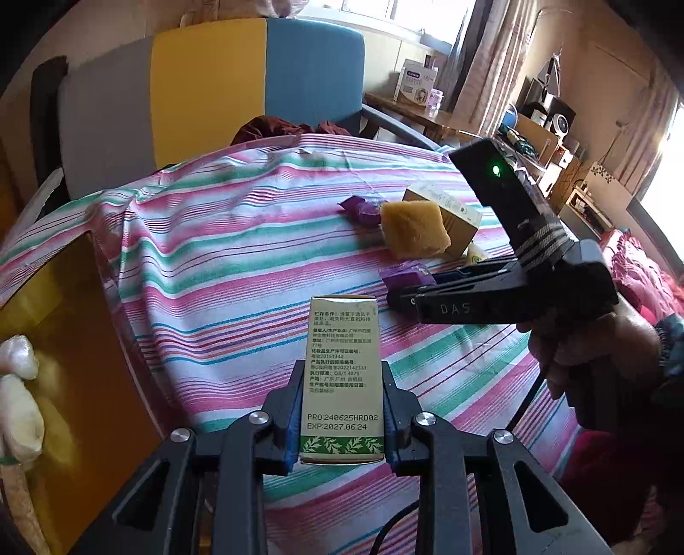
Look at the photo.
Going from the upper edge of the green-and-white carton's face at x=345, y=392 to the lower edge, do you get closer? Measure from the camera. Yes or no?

yes

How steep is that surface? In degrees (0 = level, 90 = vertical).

12 degrees

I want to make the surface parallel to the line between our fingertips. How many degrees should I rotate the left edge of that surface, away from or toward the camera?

turn it 1 degree toward the camera

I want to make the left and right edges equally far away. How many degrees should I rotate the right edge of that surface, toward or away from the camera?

turn it 1 degree toward the camera

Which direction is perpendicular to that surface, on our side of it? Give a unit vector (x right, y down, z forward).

x=0.00, y=-0.61, z=-0.79

